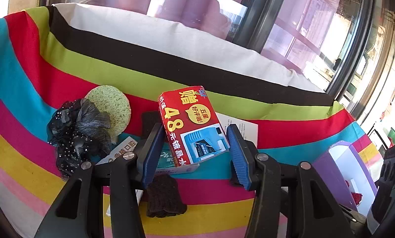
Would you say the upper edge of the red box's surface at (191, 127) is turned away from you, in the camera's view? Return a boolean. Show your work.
Normal (right, down, forward): [0.19, -0.41, -0.89]
Result: True
